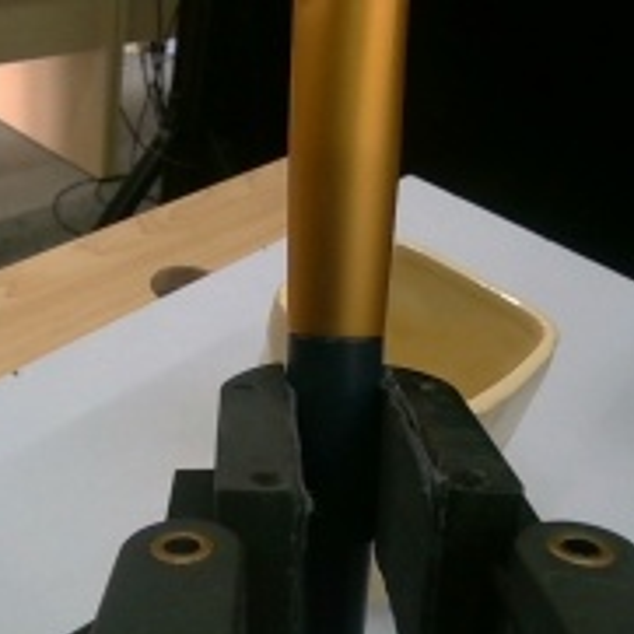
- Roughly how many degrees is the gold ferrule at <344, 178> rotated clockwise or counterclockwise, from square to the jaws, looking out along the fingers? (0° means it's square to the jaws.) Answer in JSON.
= {"direction": "clockwise", "degrees": 2}
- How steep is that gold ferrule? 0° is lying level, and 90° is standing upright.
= 67 deg
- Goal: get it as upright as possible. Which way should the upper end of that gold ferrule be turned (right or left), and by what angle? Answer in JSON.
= {"turn": "right", "degrees": 12}
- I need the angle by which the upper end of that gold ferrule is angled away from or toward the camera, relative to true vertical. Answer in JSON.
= {"direction": "away", "degrees": 21}
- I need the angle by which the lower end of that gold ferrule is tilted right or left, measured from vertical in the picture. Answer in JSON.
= {"direction": "left", "degrees": 4}
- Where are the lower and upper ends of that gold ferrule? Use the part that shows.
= <333, 336> and <357, 0>
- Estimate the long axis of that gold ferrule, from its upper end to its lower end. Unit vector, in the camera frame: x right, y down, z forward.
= [-0.06, 0.97, 0.22]
